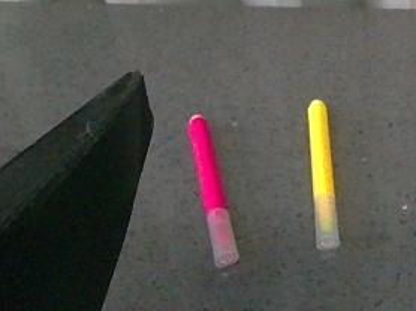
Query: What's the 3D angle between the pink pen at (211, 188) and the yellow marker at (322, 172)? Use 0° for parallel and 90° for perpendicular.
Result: 15°
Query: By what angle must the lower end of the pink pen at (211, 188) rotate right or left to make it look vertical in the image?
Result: turn it left by 12°
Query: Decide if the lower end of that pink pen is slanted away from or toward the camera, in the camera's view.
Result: toward
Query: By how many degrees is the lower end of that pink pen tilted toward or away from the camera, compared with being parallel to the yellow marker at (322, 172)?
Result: toward by 6°
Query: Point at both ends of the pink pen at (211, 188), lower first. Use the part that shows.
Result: (228, 265) and (196, 115)
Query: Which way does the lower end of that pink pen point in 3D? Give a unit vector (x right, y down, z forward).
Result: [0.19, 0.75, -0.63]
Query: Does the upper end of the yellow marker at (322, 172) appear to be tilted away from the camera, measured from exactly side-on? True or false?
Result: true
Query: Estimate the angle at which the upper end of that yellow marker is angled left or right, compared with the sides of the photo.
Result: left by 5°
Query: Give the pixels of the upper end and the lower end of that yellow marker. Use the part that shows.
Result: (316, 100) and (328, 249)
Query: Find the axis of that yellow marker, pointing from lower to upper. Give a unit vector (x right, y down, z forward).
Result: [0.05, -0.83, 0.55]
